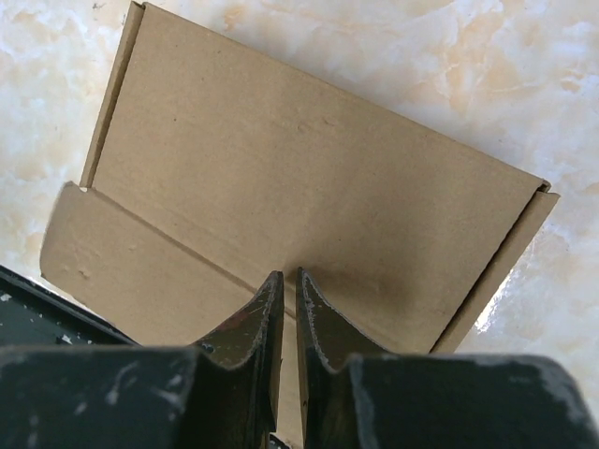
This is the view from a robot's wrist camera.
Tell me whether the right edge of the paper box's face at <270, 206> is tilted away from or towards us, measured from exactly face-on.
Towards us.
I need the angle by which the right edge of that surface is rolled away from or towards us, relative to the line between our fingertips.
Towards us by 18°.
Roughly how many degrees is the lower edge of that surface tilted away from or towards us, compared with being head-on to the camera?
Away from us by 4°.
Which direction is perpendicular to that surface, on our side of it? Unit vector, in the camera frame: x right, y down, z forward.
(-0.30, 0.11, -0.95)
